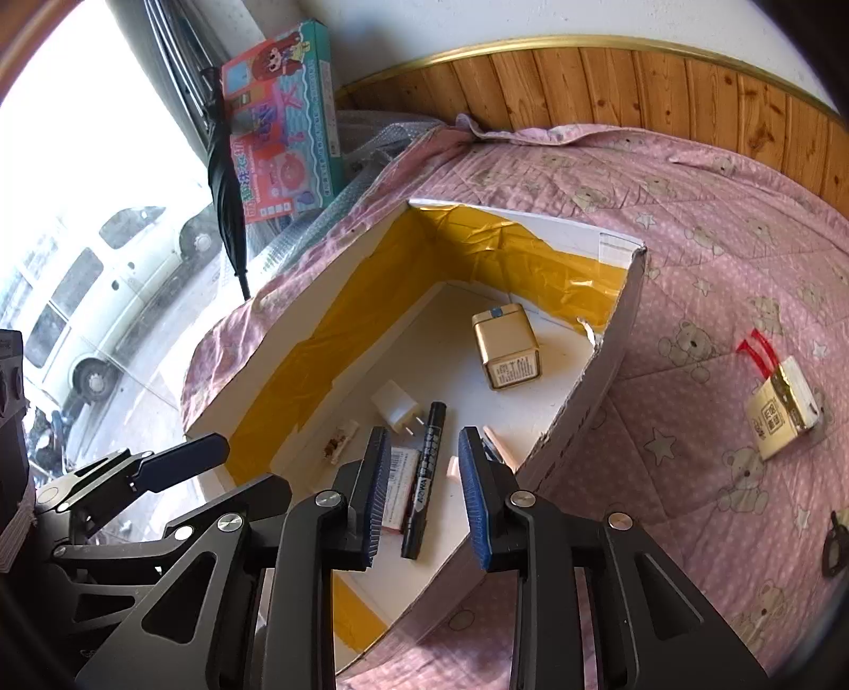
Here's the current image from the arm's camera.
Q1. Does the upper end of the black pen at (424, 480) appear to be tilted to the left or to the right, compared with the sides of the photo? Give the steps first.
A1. Ends: upper (439, 401); lower (408, 558)
Result: Right.

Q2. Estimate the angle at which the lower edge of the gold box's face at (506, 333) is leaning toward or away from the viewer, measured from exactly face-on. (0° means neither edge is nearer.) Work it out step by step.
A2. Normal (right, down, forward): x=-0.36, y=-0.55, z=-0.75
Result: 36° toward.

